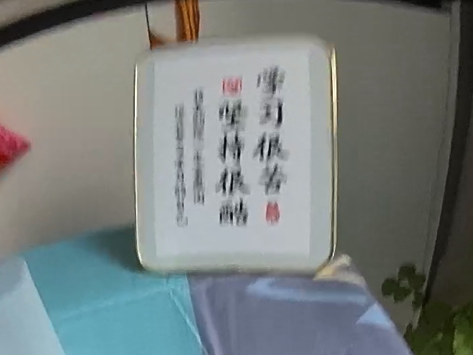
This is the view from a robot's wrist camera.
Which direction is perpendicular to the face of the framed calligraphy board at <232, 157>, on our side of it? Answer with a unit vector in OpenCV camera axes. x=-0.18, y=-0.10, z=-0.98
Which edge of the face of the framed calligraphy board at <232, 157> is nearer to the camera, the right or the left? right
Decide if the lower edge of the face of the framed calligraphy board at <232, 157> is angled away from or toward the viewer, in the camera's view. toward
